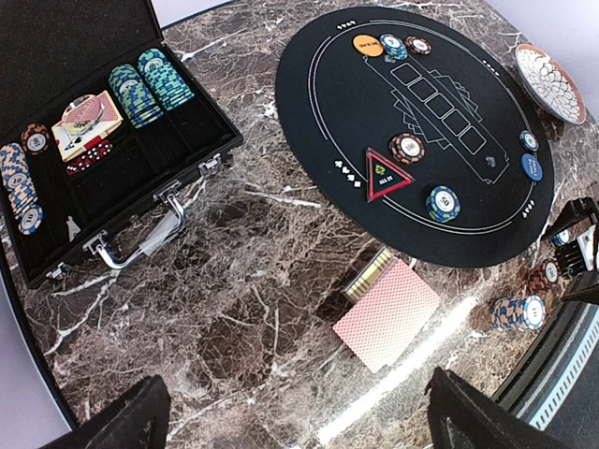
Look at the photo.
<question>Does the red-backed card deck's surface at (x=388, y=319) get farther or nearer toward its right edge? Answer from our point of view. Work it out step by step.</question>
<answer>Normal (right, down, forward): (0.12, -0.29, -0.95)
Result: farther</answer>
